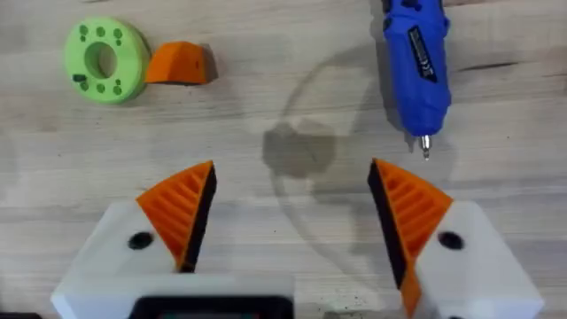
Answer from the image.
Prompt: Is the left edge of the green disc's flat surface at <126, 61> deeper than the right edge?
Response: yep

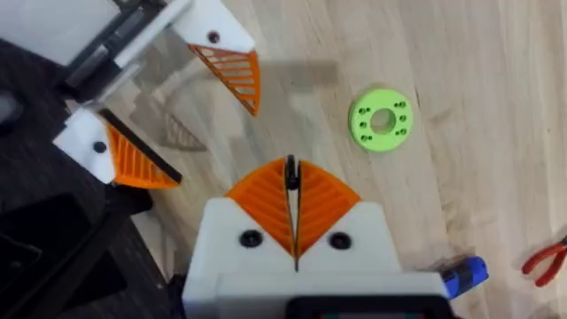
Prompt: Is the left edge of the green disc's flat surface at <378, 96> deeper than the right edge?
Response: nope

